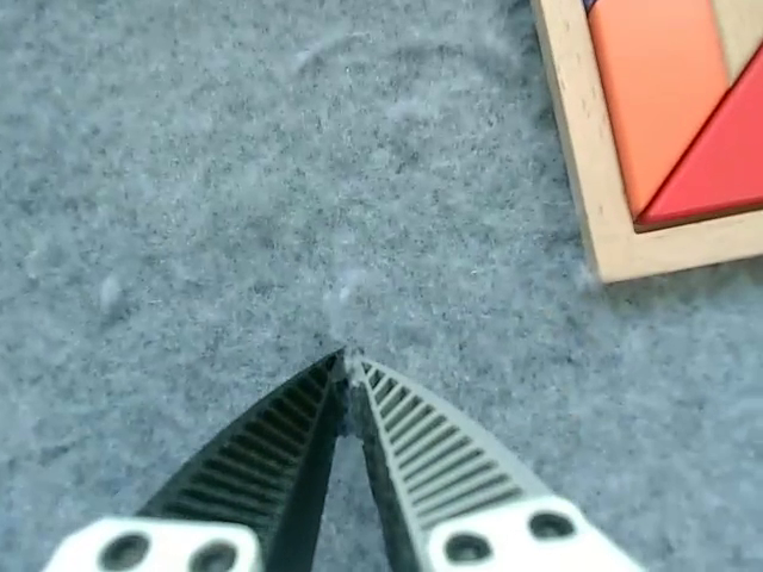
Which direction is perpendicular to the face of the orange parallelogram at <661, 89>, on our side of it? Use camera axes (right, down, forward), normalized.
(-0.13, -0.04, -0.99)
